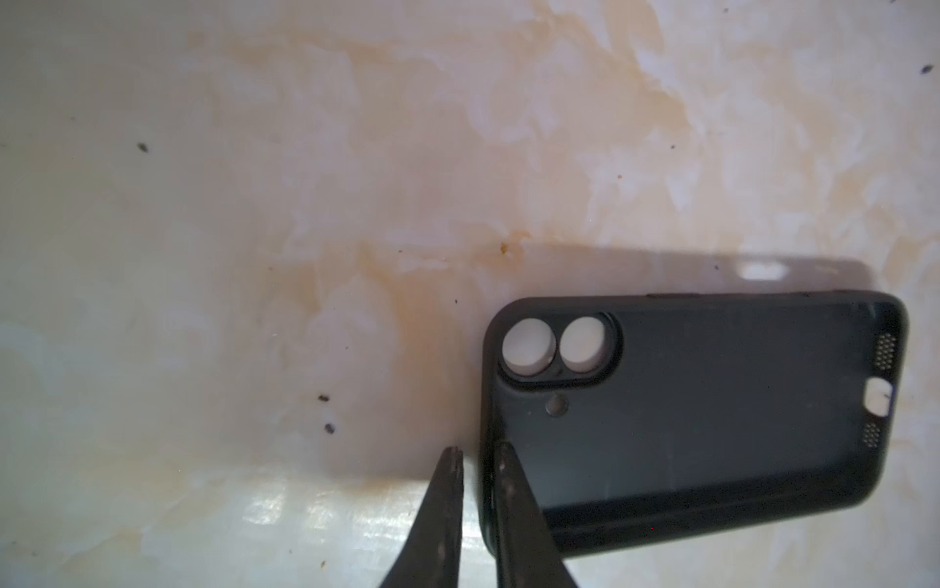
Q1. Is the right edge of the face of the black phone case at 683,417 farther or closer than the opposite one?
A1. farther

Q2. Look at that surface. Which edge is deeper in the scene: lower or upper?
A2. the lower edge

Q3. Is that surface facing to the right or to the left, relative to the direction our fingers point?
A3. to the right

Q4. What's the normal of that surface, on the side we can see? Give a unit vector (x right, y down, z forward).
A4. x=0.17, y=0.15, z=-0.97

